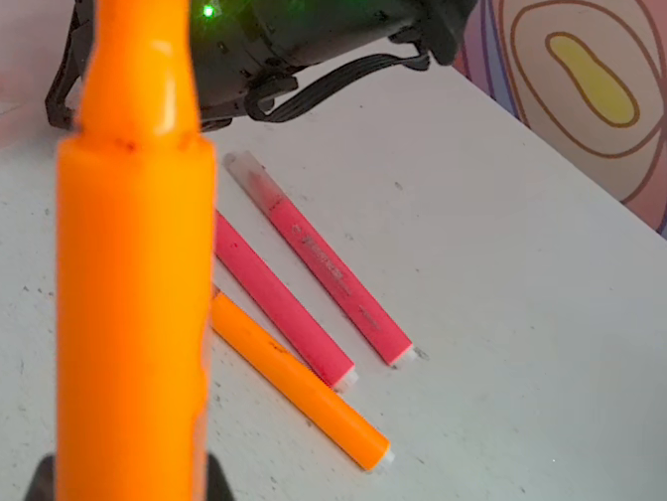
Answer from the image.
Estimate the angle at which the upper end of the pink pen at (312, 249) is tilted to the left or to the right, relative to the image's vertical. left by 40 deg
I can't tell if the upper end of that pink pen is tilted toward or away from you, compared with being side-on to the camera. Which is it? away
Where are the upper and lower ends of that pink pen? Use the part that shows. (231, 151) and (403, 359)
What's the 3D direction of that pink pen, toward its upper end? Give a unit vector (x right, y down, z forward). (-0.65, -0.74, 0.19)
